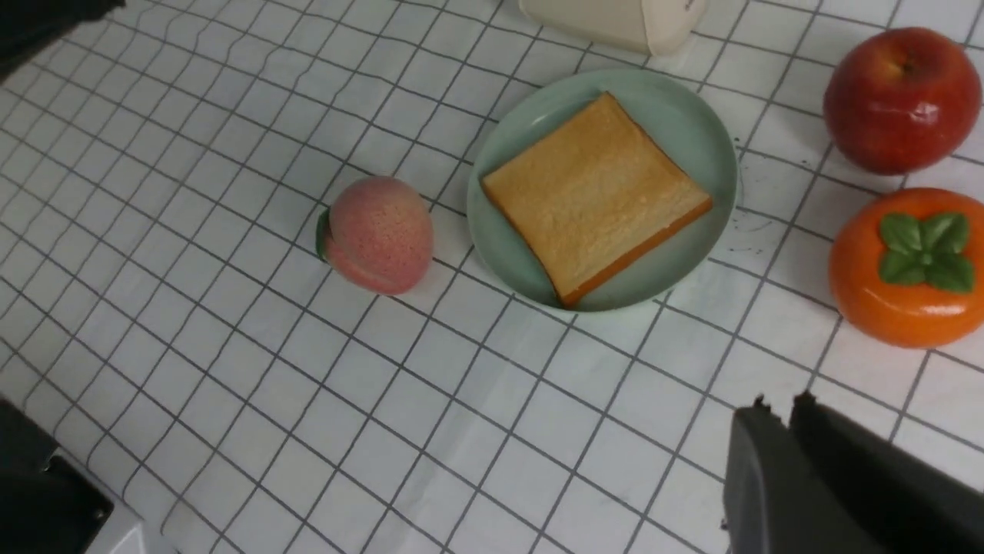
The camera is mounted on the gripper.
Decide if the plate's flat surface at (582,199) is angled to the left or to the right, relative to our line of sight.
left
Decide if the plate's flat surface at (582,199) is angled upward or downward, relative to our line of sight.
up
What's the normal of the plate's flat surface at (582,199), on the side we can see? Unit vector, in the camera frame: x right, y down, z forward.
[-0.27, -0.48, -0.83]
